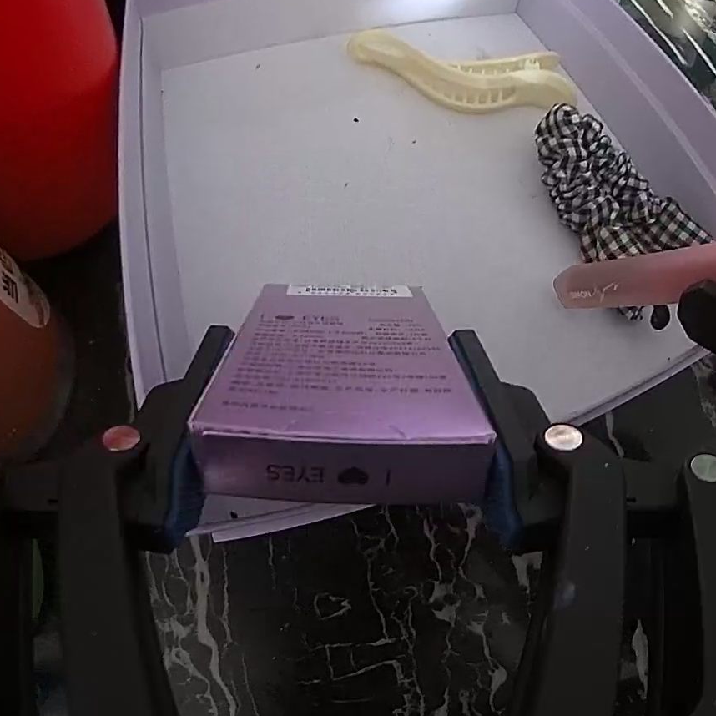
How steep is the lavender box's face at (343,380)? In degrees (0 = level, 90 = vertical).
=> 48°
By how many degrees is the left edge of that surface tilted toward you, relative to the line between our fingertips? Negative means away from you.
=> 2
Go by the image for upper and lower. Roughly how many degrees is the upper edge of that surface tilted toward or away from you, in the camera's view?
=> 61° away
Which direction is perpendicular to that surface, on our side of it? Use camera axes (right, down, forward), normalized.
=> [0.06, -0.90, -0.44]
